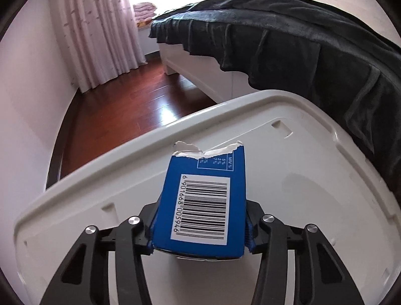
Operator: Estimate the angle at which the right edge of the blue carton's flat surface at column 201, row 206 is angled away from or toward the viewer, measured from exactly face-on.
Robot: 1° toward
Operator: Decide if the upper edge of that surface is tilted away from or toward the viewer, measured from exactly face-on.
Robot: away
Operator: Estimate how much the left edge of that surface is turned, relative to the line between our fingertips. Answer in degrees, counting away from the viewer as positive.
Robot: 2
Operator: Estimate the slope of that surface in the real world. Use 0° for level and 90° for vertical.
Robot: 3°
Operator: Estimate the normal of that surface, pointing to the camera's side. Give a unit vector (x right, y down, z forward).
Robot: [-0.03, -0.60, -0.80]
